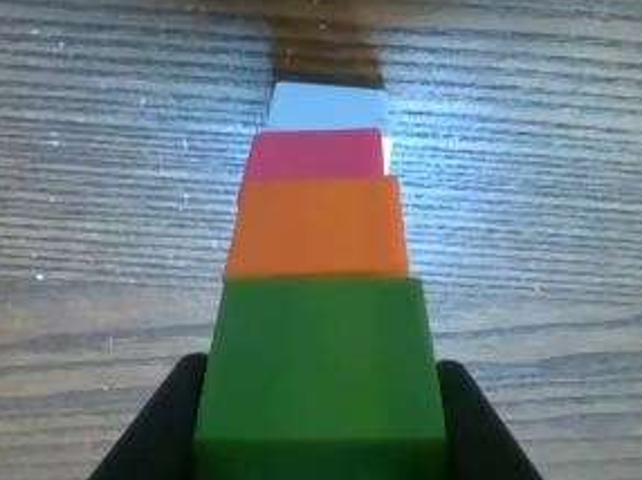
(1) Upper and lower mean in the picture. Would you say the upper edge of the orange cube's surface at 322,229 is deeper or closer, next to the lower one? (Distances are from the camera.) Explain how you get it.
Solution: Normal (right, down, forward): x=-0.08, y=-0.82, z=-0.57
Result: deeper
